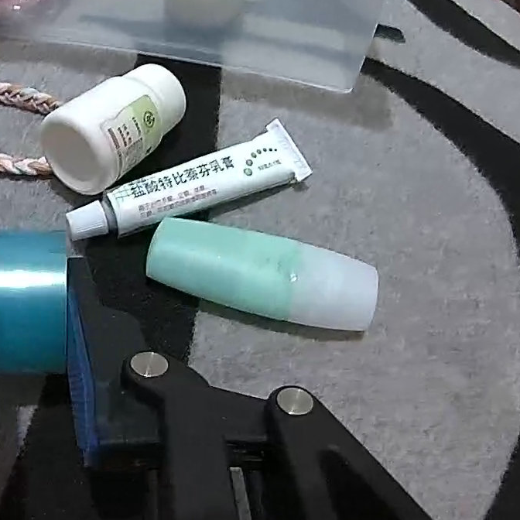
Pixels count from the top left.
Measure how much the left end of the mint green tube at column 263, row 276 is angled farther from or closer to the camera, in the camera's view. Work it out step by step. Ends: left column 150, row 246; right column 376, row 304
Axis, right to left (right, down, forward): (-0.96, -0.26, -0.10)
Result: closer by 7°
